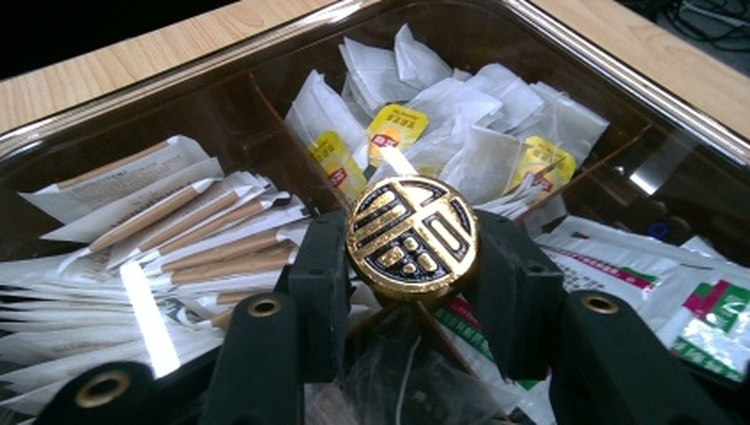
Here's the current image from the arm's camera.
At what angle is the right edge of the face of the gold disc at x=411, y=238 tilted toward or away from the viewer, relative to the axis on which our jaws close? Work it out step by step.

Normal (right, down, forward): x=-0.10, y=-0.58, z=-0.81
Line between the fingertips: x=1.00, y=0.01, z=0.01
Result: toward by 6°

